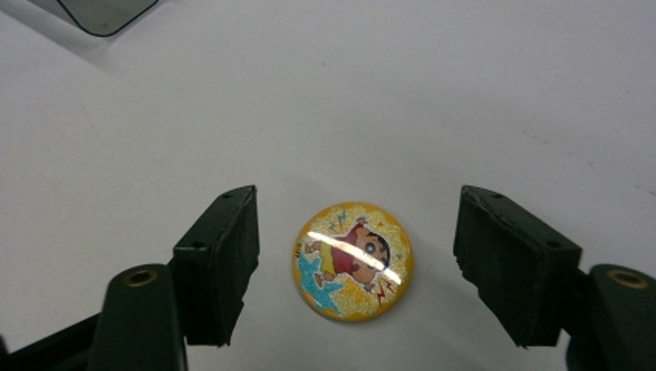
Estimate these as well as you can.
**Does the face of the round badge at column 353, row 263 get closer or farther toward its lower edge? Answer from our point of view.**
closer

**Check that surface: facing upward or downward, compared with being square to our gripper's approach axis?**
up

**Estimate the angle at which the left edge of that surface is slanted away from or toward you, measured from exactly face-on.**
away by 1°

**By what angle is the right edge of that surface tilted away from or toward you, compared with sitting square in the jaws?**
toward by 5°

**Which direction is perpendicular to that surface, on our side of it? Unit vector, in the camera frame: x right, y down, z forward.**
x=-0.09, y=-0.45, z=-0.89

